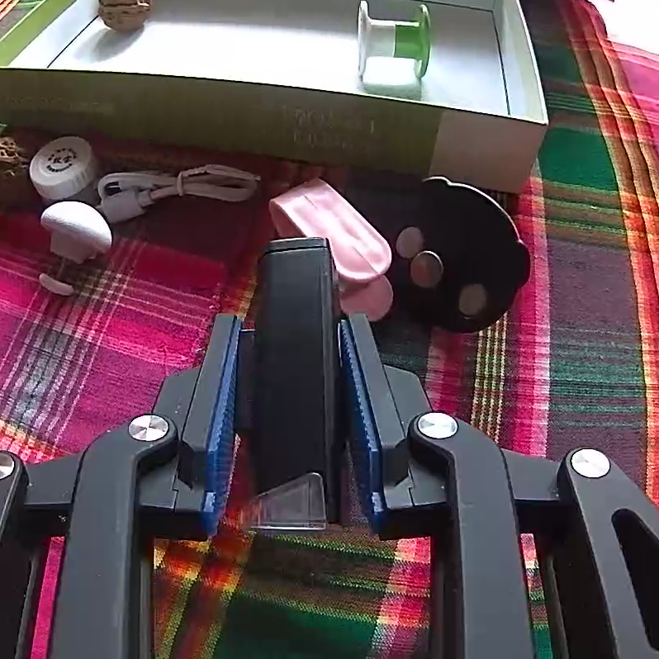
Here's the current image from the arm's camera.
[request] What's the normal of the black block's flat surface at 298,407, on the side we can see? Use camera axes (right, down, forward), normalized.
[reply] x=-0.11, y=-0.30, z=-0.95
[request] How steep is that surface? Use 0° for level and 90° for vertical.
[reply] 11 degrees
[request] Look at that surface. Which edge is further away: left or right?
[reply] the left edge
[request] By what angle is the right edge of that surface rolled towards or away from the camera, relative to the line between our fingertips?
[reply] towards the camera by 11 degrees
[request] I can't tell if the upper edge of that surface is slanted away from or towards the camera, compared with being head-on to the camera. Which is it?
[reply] away from the camera
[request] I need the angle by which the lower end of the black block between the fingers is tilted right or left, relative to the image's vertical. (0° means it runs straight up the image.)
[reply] left by 1 degree
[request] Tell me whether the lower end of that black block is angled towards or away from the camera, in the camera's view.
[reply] towards the camera
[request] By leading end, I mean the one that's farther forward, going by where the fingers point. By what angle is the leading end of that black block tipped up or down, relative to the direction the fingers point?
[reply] up by 42 degrees
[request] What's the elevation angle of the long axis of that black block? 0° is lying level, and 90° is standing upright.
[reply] 7 degrees
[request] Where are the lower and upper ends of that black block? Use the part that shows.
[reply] 292,521 and 296,238
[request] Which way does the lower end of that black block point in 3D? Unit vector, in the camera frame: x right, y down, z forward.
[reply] x=0.02, y=0.94, z=-0.33
